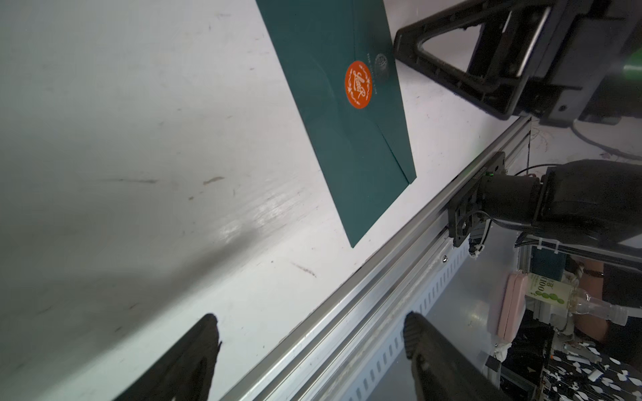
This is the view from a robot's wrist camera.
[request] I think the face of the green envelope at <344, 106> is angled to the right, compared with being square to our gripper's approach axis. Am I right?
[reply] yes
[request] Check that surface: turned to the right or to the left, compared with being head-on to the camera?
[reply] right
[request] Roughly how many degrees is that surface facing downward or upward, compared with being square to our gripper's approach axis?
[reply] 16° up
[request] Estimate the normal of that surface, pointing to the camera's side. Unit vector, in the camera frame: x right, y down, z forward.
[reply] (0.62, 0.16, -0.76)
